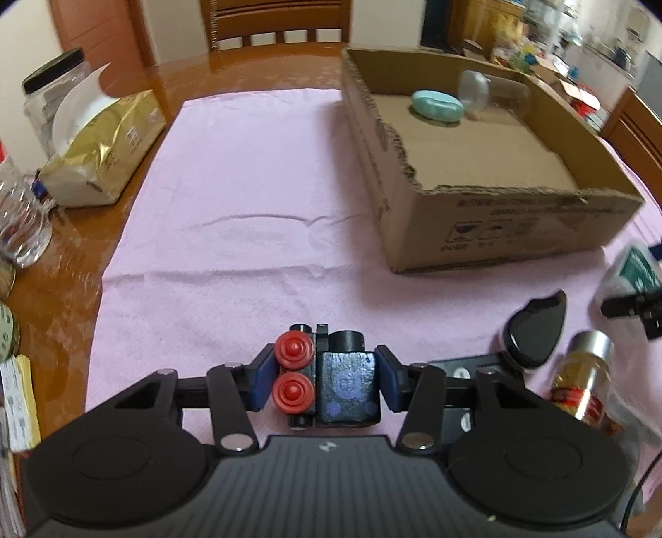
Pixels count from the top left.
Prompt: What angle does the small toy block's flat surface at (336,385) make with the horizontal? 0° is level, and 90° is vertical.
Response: 10 degrees

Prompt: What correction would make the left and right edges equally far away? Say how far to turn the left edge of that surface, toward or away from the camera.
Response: Turn it away from the camera by 3 degrees

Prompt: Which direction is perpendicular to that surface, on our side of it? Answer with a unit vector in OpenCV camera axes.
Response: x=0.03, y=-0.37, z=-0.93

